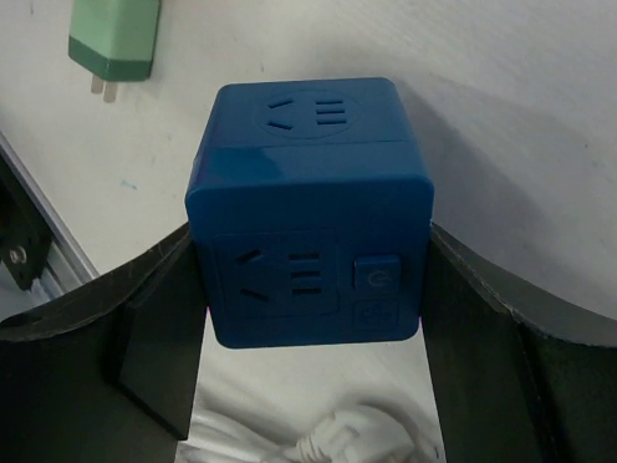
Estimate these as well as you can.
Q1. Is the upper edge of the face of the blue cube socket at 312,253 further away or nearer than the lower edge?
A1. Nearer.

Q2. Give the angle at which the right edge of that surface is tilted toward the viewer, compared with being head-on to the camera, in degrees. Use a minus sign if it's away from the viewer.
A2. 0

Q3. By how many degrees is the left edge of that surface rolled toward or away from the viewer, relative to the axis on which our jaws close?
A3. Toward the viewer by 1 degree.

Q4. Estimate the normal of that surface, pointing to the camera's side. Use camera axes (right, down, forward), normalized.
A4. x=-0.01, y=0.58, z=-0.82

